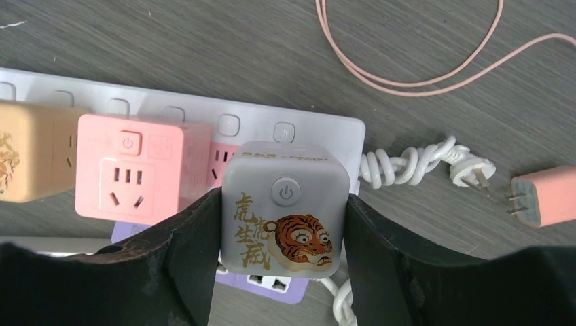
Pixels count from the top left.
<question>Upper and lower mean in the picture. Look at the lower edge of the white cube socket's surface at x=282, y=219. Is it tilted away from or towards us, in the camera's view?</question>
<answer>Away.</answer>
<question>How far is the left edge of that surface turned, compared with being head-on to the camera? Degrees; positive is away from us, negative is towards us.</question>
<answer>2</answer>
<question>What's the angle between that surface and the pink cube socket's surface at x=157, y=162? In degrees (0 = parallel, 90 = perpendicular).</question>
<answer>2°.</answer>
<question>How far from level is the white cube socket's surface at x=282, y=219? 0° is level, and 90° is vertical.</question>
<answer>3°.</answer>
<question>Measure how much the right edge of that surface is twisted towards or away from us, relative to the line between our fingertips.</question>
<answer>Towards by 1°.</answer>
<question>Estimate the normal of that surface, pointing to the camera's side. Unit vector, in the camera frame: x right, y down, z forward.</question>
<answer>[-0.02, 0.14, -0.99]</answer>
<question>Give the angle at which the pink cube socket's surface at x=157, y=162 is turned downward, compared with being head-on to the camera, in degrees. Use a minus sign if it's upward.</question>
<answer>8</answer>
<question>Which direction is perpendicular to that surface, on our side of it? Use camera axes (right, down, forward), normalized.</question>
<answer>[0.01, 0.14, -0.99]</answer>
